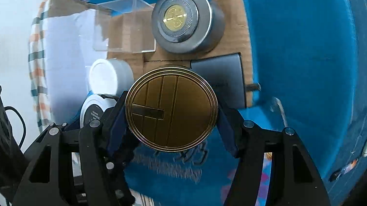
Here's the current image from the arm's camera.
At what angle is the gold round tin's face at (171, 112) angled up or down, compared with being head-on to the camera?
down by 11°
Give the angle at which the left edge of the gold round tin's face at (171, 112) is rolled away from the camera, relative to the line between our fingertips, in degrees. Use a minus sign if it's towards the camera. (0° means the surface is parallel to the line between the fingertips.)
4
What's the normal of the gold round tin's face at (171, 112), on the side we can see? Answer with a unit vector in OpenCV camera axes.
x=0.01, y=0.13, z=-0.99
